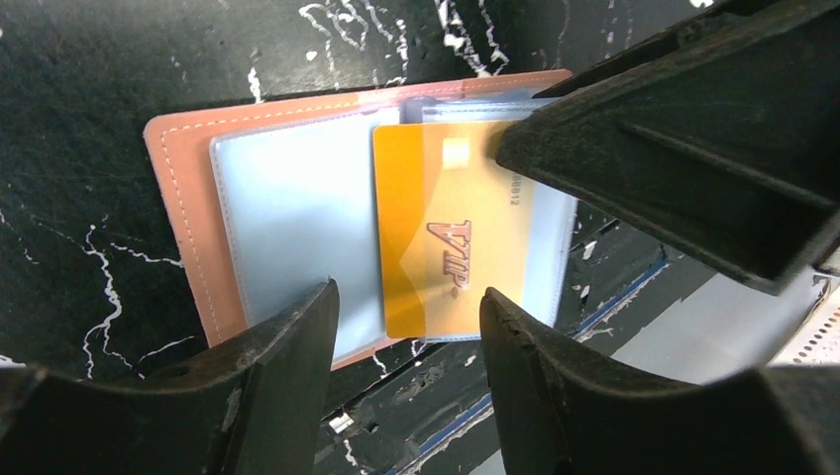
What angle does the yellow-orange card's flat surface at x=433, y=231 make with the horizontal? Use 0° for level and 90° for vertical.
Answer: 29 degrees
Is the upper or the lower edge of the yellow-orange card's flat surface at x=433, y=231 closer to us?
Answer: upper
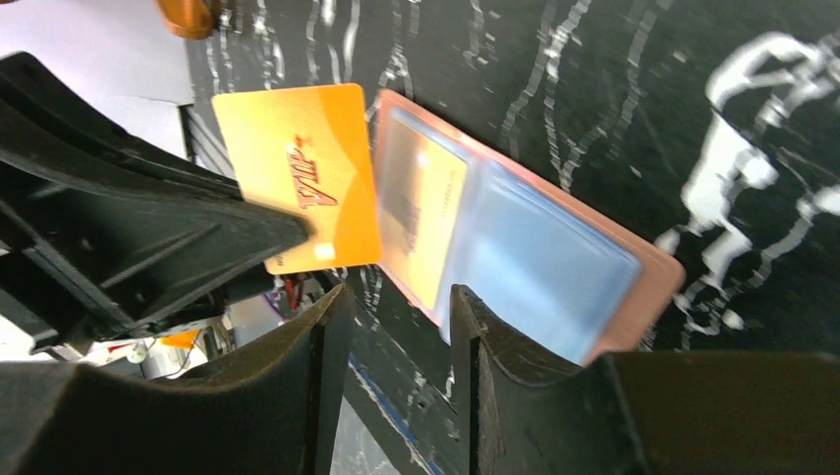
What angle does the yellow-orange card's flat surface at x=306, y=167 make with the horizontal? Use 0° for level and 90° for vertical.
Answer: 60 degrees
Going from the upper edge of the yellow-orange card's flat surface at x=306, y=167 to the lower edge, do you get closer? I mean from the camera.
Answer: no
